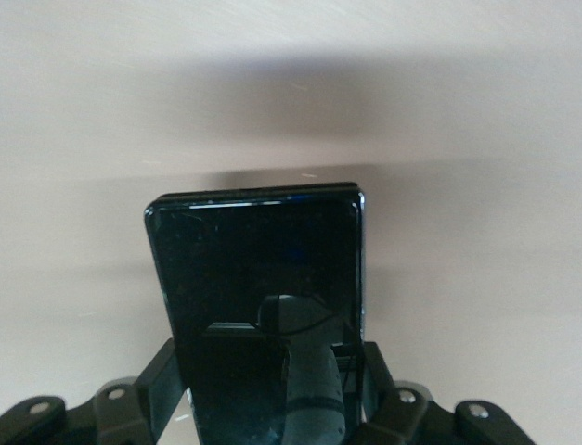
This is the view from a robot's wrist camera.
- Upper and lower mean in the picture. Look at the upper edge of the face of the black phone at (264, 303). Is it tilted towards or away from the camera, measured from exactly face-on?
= Towards the camera.
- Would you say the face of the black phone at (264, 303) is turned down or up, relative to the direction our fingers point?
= Down.
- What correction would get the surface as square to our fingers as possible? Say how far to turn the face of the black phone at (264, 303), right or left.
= Turn it 4 degrees right.
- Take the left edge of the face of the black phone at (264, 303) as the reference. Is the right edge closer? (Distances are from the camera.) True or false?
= True.
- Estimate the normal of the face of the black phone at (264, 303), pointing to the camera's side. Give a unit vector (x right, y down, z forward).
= (-0.07, 0.34, -0.94)
